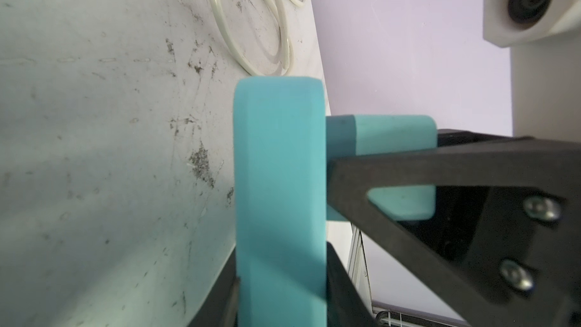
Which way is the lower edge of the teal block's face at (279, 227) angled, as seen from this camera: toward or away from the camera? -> Away
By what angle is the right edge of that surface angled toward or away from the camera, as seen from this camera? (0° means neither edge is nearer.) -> Away by 1 degree
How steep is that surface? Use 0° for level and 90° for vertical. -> 61 degrees
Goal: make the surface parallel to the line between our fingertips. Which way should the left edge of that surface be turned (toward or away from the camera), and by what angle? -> Turn it away from the camera by 1 degree
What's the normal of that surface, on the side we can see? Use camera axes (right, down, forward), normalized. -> (0.06, 0.14, -0.99)
